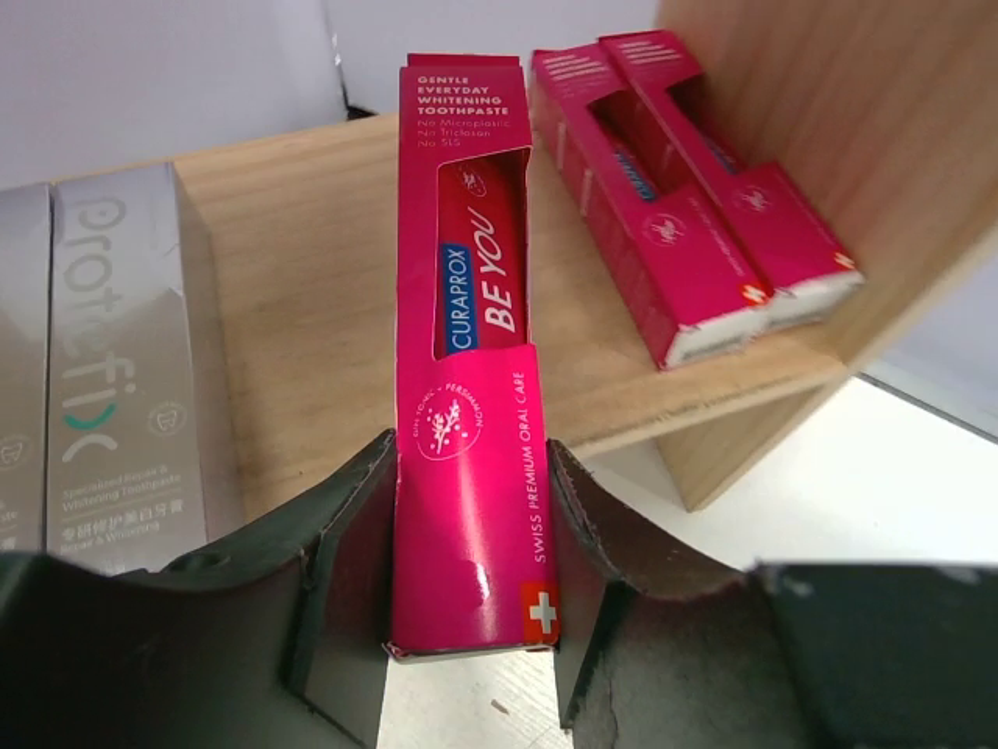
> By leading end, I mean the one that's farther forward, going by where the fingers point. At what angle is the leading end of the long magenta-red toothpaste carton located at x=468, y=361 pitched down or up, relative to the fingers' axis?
Up by 11°
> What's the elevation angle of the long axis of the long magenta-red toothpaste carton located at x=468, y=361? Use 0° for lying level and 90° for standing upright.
1°
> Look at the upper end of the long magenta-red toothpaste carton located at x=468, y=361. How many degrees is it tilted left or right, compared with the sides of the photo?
Left by 2°
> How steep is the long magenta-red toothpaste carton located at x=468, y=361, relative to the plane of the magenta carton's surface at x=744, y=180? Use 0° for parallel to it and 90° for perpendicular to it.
2°
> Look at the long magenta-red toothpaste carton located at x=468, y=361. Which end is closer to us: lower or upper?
Lower
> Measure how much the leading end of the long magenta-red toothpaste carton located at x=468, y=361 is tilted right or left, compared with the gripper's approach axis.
Left by 3°
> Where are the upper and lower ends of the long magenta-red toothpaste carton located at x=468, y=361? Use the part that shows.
x=459, y=55 and x=476, y=658
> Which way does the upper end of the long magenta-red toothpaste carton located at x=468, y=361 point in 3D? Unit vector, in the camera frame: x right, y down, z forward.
x=-0.05, y=-0.87, z=0.48
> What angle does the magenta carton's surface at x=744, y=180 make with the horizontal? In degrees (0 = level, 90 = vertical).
1°
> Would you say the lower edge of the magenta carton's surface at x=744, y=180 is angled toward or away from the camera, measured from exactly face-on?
Toward
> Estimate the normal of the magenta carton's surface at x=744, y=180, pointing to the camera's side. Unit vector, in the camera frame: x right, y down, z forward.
x=0.04, y=-0.51, z=-0.86
